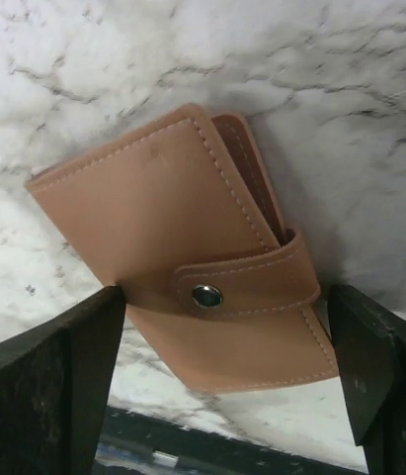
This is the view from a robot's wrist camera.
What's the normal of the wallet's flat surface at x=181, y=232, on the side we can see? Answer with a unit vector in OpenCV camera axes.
x=-0.25, y=0.61, z=-0.75
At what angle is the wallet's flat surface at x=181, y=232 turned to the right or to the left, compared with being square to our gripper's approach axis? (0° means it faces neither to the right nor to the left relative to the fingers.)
11° left.
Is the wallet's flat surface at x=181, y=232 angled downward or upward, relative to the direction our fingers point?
Up.
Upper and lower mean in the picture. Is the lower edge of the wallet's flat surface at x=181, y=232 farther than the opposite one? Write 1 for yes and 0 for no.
1
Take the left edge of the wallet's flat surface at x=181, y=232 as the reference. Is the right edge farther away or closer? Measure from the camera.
Closer.
